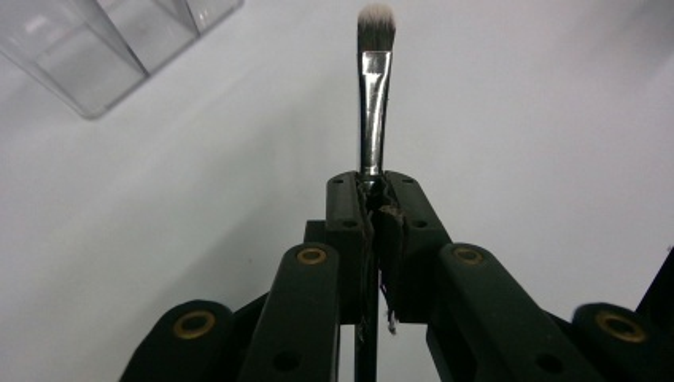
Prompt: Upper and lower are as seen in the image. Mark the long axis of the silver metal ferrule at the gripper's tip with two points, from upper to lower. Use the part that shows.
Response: [376, 51] and [370, 190]

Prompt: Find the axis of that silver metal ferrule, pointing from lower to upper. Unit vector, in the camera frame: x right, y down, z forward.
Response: x=0.03, y=-0.98, z=-0.17

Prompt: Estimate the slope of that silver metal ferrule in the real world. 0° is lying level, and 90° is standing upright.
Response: 27 degrees

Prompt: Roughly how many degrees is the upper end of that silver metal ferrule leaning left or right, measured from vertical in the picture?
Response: right by 2 degrees

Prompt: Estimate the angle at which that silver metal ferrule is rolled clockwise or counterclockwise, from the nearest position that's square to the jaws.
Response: clockwise by 1 degree

